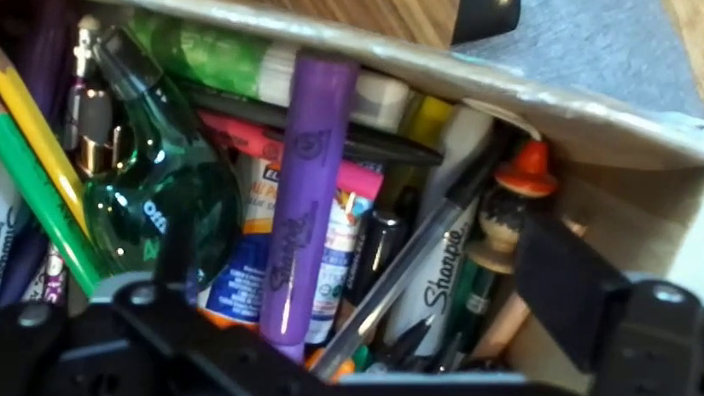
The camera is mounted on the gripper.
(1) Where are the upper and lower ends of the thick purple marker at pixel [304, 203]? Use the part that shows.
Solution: [331, 54] and [276, 355]
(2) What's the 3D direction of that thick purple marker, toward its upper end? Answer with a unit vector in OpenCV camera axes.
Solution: [0.19, -0.92, -0.35]
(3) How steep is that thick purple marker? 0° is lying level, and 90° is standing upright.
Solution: 2°
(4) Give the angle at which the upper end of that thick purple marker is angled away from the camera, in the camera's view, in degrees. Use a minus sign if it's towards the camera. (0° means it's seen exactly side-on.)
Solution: -23
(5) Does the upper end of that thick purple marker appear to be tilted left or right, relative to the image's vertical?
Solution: right
